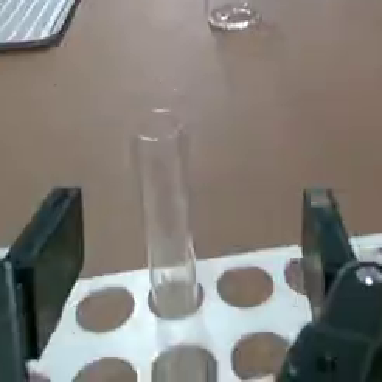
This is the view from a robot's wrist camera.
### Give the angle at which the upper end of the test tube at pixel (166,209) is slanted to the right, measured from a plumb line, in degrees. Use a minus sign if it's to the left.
0

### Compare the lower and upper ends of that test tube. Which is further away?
The lower end

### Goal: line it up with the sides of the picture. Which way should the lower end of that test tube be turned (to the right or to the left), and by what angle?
Turn it 7° to the left

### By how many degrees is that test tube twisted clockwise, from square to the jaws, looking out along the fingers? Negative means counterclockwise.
-3

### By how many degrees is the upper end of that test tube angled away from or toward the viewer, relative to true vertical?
2° away from the viewer

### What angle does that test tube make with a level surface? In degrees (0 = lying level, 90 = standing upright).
88°

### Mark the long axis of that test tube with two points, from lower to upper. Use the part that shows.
(179,317) and (155,109)

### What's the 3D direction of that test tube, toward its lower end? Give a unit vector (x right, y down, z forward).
(0.09, 0.81, 0.59)

